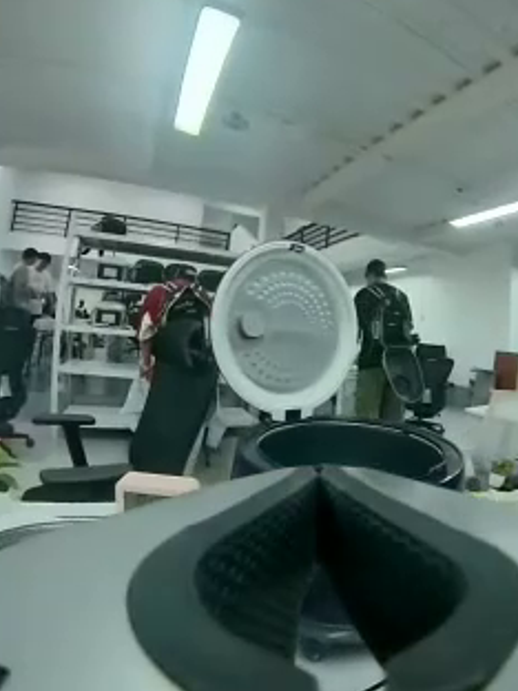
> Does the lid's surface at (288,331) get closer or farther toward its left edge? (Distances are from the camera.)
closer
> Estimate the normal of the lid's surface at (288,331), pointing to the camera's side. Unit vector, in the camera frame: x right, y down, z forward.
x=0.47, y=0.03, z=-0.88
